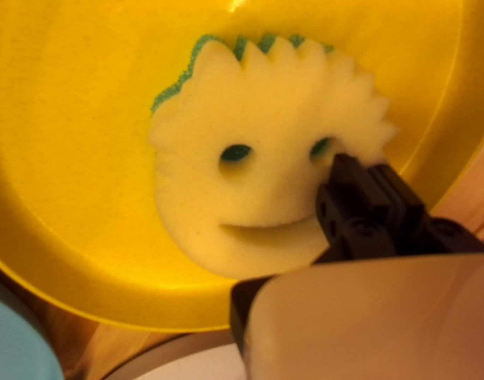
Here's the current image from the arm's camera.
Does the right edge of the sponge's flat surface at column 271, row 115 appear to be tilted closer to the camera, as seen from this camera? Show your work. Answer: Normal (right, down, forward): [0.23, 0.46, -0.86]
Result: Nope
